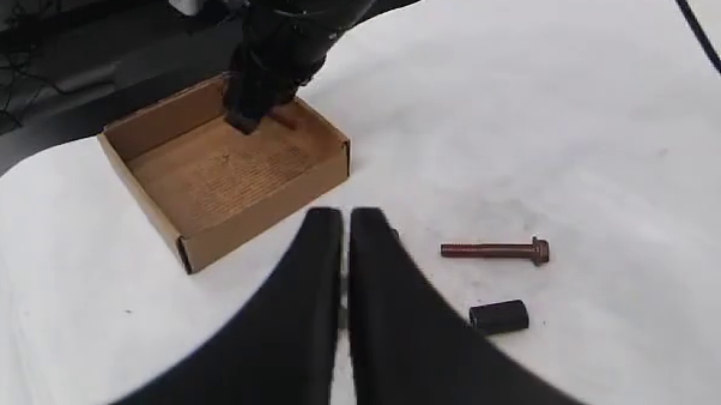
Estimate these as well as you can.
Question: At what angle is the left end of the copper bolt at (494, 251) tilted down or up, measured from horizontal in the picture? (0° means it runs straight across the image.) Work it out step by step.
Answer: Ends: left (441, 250); right (549, 252)
Result: Up by 1 deg

